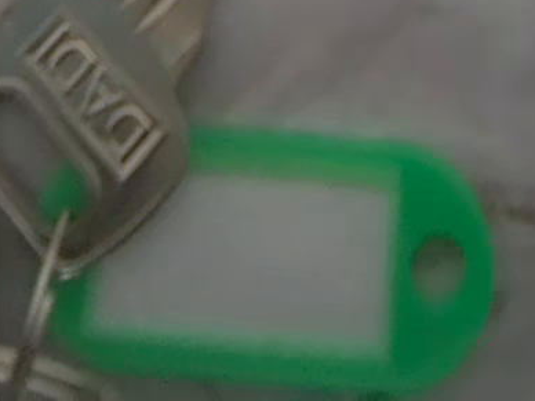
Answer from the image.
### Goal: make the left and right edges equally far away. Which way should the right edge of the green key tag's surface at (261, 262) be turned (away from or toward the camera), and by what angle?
turn it 3° toward the camera

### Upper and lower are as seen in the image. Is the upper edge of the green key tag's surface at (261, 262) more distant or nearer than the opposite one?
nearer

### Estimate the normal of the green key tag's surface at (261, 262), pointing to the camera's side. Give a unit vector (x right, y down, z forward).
x=0.06, y=0.36, z=-0.93

